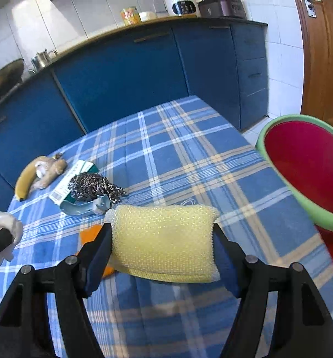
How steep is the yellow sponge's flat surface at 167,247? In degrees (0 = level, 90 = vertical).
23 degrees
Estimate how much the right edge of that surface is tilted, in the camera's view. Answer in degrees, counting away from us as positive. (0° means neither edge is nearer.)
-6
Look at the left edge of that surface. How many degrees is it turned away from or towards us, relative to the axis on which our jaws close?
8 degrees away
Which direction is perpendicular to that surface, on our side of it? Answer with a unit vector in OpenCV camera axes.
(-0.11, -0.37, -0.92)
